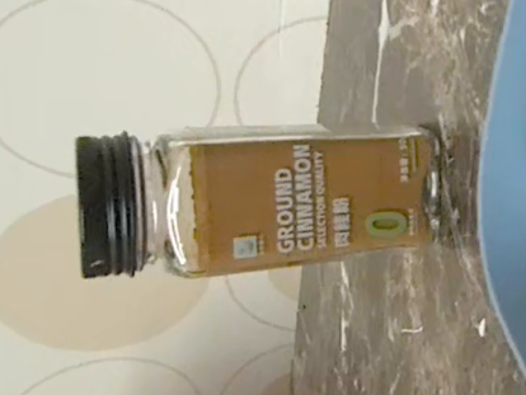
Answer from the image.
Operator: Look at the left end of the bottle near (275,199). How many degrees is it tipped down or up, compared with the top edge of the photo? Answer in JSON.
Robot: {"direction": "down", "degrees": 3}
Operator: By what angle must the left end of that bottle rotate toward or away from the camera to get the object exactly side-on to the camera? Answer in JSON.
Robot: {"turn": "away", "degrees": 7}
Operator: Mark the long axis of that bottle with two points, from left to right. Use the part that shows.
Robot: (76,210) and (440,191)
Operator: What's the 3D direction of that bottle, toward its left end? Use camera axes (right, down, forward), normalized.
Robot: (-0.99, 0.03, -0.10)
